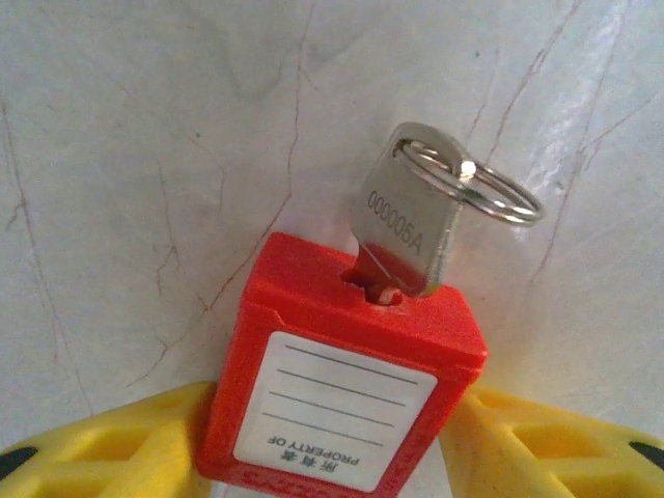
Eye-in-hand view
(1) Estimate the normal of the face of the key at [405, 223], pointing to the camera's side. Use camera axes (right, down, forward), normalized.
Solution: (-0.80, -0.07, -0.60)
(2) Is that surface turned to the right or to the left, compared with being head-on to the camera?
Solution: To the left
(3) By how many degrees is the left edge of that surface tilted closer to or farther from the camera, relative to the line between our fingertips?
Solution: Farther from the camera by 54°
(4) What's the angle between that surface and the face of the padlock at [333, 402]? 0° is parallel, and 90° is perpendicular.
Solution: 58°
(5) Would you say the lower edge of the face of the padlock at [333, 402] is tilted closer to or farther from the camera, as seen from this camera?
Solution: Farther from the camera
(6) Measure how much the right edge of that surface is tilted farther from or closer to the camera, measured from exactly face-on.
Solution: Closer to the camera by 2°
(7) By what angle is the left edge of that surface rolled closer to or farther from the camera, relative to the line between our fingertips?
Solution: Farther from the camera by 2°
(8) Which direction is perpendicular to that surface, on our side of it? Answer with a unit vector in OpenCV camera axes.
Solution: (-0.03, 0.43, -0.90)
